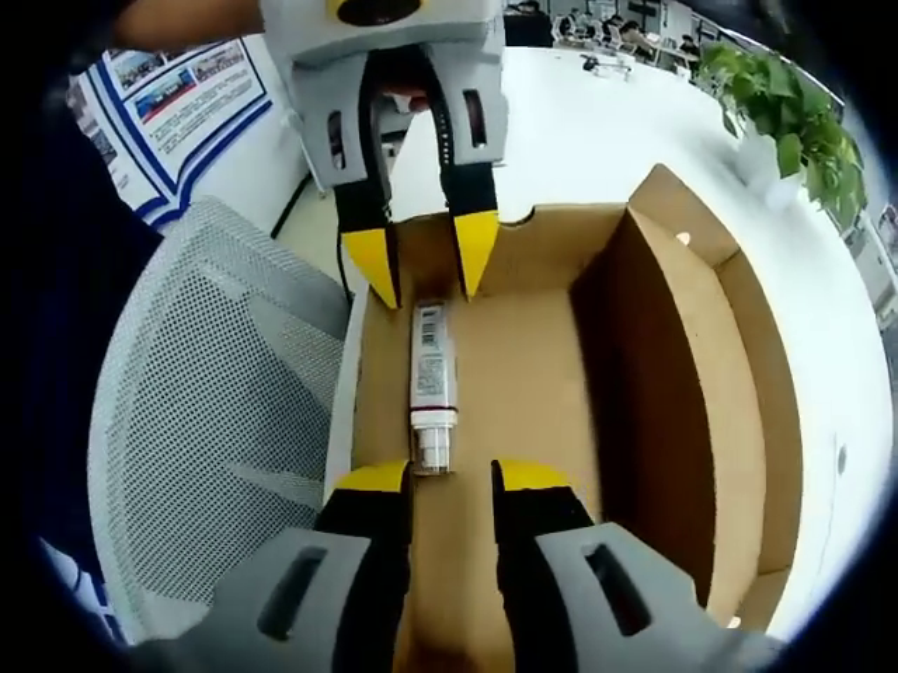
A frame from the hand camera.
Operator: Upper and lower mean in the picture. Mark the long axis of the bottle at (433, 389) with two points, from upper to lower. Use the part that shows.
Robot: (431, 303) and (436, 474)
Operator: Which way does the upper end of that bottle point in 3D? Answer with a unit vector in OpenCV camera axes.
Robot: x=-0.04, y=-0.92, z=0.38
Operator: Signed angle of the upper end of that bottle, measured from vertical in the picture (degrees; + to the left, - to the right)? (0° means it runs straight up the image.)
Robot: 2
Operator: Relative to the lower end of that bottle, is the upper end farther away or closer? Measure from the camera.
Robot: Farther away.
